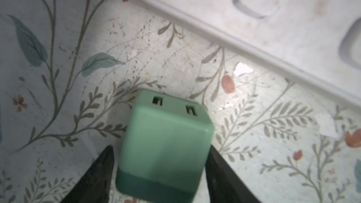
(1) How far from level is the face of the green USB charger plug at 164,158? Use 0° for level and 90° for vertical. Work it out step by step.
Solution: Normal (right, down, forward): (0.09, 0.32, -0.94)
Up: (0.06, 0.37, -0.93)
Result: 3°.
